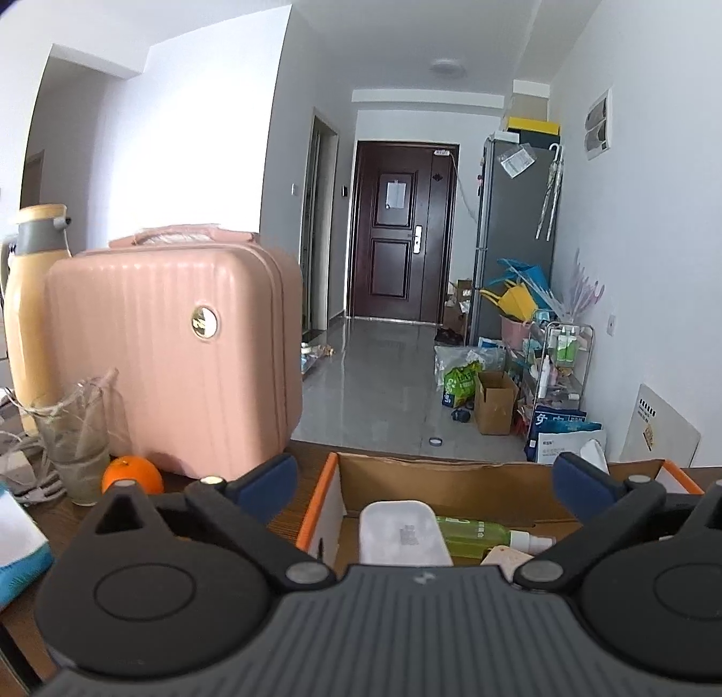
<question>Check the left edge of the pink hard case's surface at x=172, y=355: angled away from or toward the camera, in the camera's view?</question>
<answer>away</answer>
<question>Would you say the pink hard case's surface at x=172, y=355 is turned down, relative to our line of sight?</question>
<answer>yep</answer>
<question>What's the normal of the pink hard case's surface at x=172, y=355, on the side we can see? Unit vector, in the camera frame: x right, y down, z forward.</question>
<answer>(-0.15, 0.28, -0.95)</answer>
